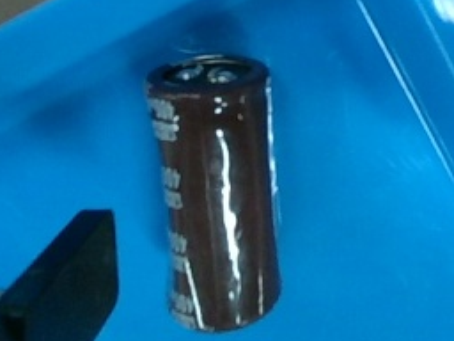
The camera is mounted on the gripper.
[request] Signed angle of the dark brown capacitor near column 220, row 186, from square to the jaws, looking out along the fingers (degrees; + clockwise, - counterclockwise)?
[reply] 0
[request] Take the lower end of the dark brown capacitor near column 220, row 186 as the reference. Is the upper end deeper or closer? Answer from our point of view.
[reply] closer
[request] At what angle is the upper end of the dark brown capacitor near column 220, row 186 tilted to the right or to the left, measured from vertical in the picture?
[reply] 3 degrees left
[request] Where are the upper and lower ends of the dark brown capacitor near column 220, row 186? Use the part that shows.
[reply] column 212, row 55 and column 228, row 329
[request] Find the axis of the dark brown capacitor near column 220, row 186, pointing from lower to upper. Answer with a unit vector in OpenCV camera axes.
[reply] x=-0.07, y=-0.91, z=-0.41
